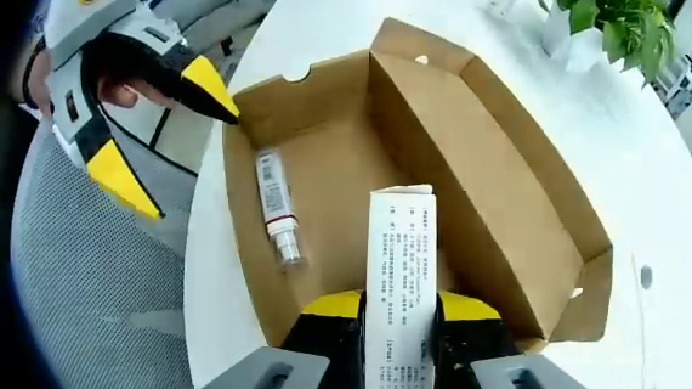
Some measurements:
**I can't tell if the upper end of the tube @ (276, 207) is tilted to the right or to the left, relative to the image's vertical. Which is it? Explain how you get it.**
Ends: upper (264, 149); lower (293, 264)
Result: left

